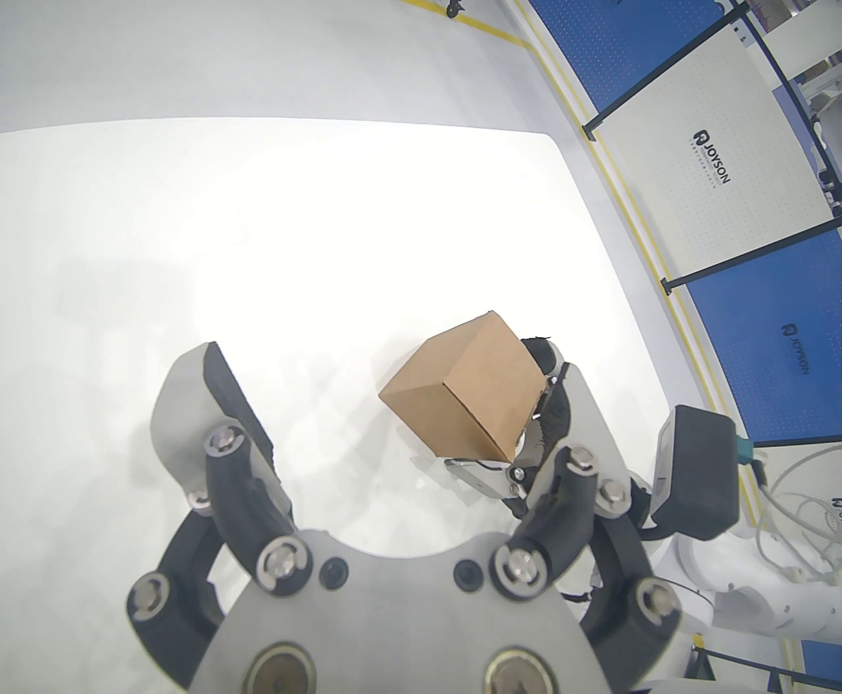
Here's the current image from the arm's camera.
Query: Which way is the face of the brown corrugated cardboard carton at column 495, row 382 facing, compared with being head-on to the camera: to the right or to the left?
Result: right
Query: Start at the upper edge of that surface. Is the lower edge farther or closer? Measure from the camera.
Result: closer
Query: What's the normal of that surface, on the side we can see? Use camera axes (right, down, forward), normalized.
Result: x=0.54, y=-0.26, z=-0.80
